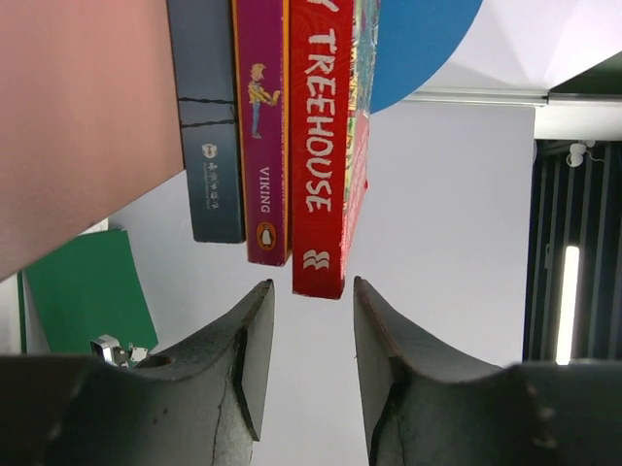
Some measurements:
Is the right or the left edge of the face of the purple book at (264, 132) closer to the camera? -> right
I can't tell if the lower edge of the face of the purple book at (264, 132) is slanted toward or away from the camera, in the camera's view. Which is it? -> away
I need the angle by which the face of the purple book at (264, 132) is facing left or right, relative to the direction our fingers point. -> left by 6 deg
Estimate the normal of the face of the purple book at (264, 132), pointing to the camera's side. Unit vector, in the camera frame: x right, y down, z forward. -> [-0.12, 0.41, -0.90]
